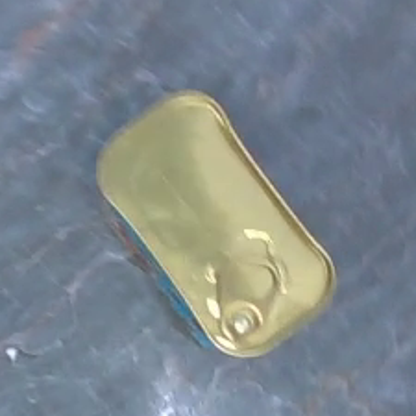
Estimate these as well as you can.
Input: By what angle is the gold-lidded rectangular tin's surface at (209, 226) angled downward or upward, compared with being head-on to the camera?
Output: upward by 9 degrees
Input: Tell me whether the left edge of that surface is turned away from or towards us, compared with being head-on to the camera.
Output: towards us
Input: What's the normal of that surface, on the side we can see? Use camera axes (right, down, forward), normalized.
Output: [0.18, -0.17, -0.97]
